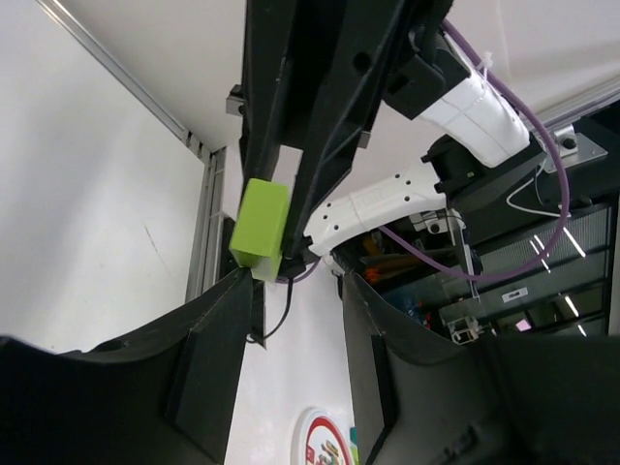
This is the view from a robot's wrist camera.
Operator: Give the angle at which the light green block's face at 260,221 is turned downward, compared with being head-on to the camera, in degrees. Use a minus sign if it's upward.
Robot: -18
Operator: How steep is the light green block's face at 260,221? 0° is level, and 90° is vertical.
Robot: 59°
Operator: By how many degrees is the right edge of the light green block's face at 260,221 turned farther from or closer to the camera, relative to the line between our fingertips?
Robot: 7° farther
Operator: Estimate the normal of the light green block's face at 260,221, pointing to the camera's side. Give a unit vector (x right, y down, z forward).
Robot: (0.11, -0.28, -0.95)
